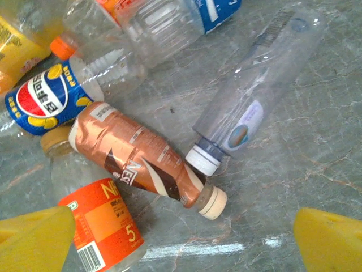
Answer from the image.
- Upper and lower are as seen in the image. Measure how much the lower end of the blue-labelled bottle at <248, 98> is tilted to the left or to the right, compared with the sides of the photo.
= 37° to the left
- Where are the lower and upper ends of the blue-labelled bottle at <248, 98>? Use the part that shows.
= <195, 167> and <314, 10>
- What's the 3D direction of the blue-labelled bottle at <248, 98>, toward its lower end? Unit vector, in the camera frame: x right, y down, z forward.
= (-0.61, 0.79, 0.05)
